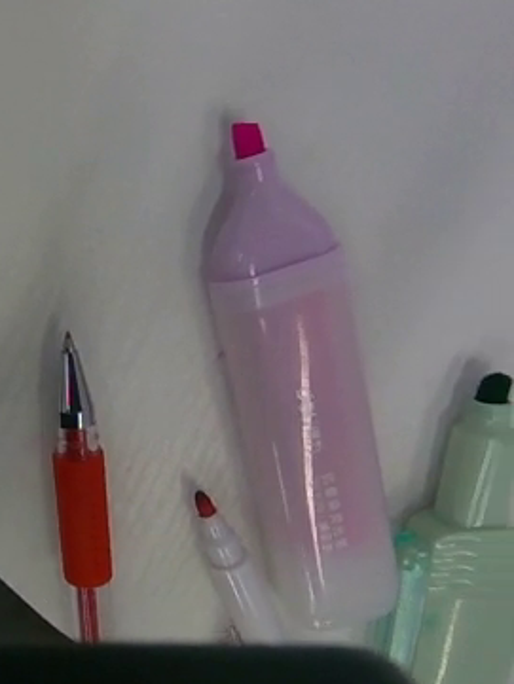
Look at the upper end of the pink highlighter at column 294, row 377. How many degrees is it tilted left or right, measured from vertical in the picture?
11 degrees left.
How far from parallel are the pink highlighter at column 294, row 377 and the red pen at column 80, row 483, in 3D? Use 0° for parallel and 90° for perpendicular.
11 degrees.
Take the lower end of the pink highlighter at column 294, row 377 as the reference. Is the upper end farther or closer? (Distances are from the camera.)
Closer.
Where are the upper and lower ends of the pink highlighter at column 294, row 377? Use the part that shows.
column 241, row 119 and column 346, row 641
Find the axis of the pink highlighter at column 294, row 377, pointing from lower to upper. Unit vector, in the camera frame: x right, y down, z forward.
(-0.20, -0.94, -0.28)
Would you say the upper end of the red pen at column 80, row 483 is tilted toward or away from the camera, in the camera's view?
Toward.
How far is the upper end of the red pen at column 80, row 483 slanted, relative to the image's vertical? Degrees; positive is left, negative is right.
4
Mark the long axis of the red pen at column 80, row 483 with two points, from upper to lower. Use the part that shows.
column 68, row 332 and column 91, row 641
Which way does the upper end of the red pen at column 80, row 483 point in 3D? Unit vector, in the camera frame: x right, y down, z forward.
(-0.03, -0.98, -0.19)
